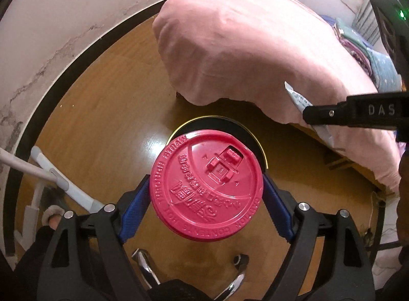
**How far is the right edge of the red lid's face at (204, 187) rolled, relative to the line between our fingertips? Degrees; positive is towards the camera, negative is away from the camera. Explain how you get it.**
Normal (right, down, forward): x=0.15, y=-0.44, z=-0.89
Line between the fingertips: x=1.00, y=0.01, z=0.01
Result: -8

